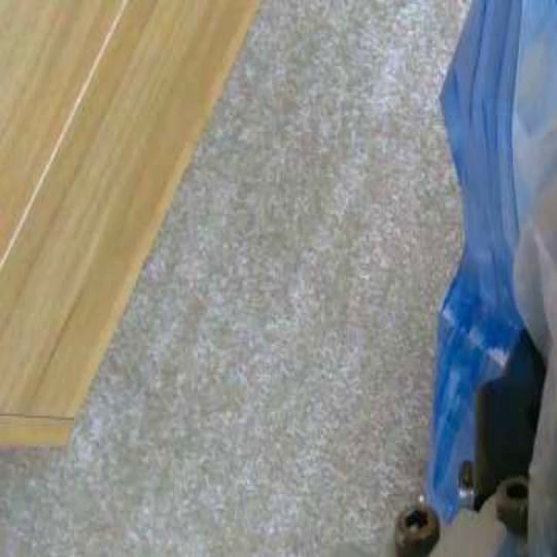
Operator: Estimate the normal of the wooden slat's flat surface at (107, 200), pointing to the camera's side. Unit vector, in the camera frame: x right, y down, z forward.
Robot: x=0.78, y=0.40, z=-0.47
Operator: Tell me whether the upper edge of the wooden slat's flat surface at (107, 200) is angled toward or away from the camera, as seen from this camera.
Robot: Toward
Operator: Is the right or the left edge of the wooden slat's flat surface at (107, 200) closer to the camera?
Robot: Left
